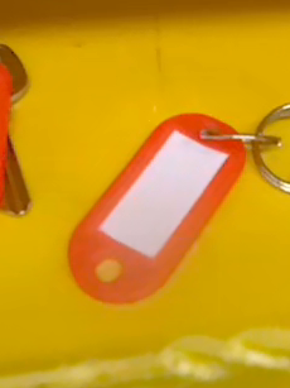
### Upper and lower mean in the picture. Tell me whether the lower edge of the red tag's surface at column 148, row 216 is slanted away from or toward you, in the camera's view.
toward

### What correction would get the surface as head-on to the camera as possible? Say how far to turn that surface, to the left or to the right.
turn it right by 2°

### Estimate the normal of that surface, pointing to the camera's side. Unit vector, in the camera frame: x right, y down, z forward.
(-0.03, -0.57, -0.82)

